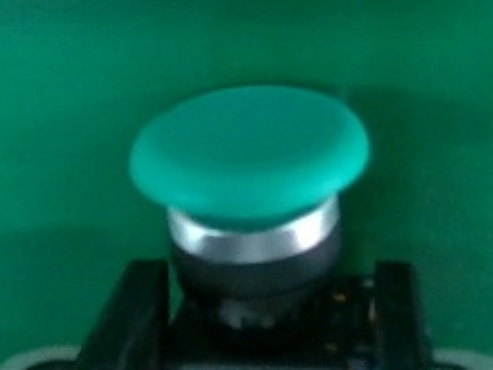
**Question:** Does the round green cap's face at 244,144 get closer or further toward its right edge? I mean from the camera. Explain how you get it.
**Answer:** Normal (right, down, forward): [-0.11, -0.74, -0.66]
Result: Closer.

